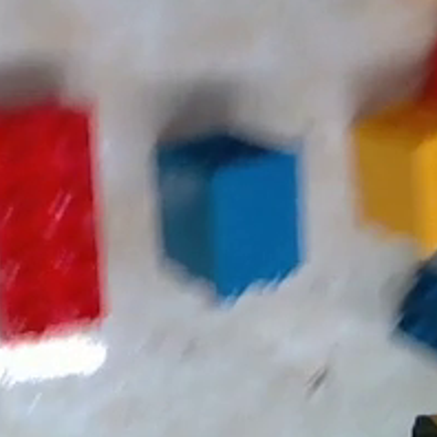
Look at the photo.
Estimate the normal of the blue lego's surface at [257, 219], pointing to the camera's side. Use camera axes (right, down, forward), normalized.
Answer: x=0.56, y=0.27, z=-0.78
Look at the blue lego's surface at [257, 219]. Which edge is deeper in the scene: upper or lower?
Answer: the lower edge
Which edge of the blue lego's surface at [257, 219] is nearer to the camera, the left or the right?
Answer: the left edge
